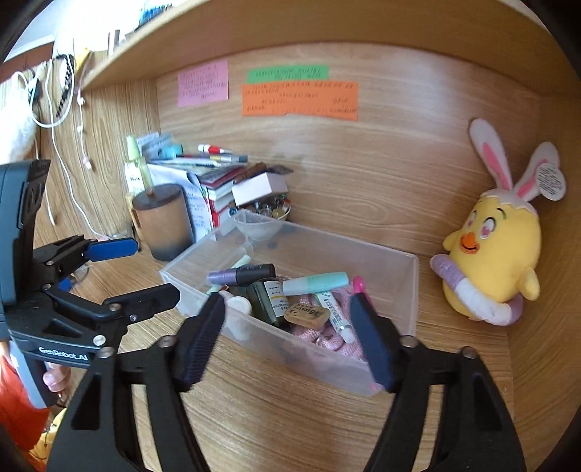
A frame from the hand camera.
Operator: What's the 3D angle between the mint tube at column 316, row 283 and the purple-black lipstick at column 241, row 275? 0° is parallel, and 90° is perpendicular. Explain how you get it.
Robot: Ends: right column 349, row 278; left column 282, row 289
Axis, left to right (right, down, forward): (0.98, -0.17, -0.08)
Other ends: right column 275, row 270; left column 207, row 280
Other axis, left to right: (0.95, -0.20, -0.23)
Result: 9°.
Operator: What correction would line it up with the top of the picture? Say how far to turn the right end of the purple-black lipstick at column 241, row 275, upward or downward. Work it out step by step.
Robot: Ends: right column 275, row 270; left column 207, row 280
Result: Turn it downward by 9°.
